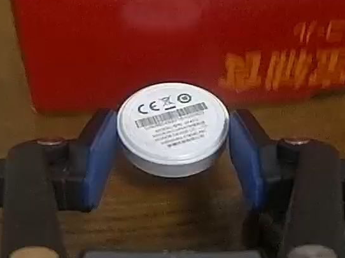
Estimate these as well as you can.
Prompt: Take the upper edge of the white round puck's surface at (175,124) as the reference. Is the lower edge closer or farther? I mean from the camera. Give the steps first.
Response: Normal (right, down, forward): x=-0.01, y=-0.62, z=-0.79
Result: Closer

